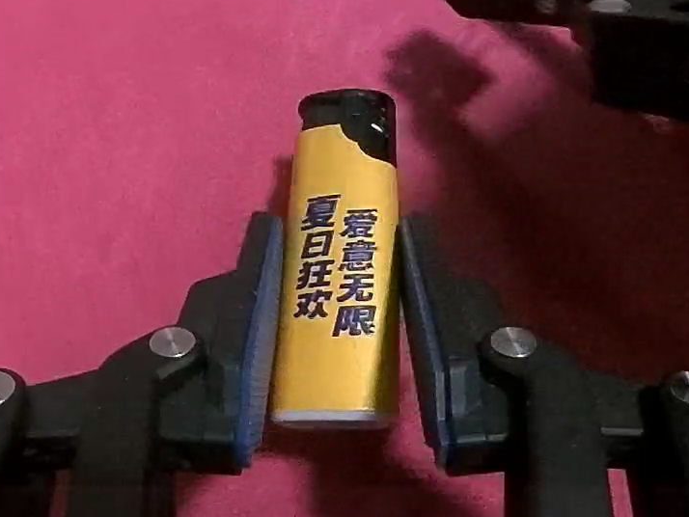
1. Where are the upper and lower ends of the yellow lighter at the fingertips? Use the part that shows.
(354, 88) and (327, 427)
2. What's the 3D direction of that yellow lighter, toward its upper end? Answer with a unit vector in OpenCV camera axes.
x=0.07, y=-0.90, z=0.43
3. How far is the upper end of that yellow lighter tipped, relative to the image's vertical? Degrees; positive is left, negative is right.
-5
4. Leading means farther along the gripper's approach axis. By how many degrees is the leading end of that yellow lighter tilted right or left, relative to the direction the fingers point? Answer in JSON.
{"direction": "right", "degrees": 5}
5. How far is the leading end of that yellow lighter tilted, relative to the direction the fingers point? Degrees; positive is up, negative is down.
34
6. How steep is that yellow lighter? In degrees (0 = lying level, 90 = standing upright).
0°.
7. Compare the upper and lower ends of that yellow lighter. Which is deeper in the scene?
Upper.
